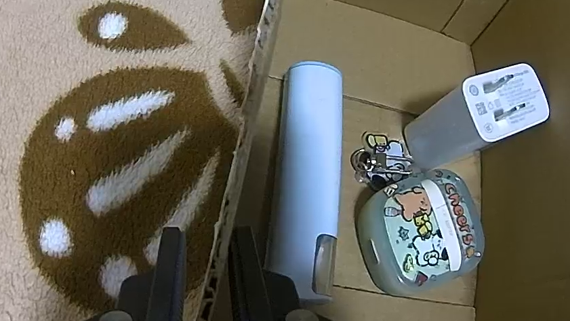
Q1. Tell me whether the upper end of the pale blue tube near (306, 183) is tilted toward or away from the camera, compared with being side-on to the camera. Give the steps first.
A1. Ends: upper (310, 62); lower (296, 303)
Axis, lower to upper (right, down, forward): x=0.07, y=-0.91, z=0.41
Result: away

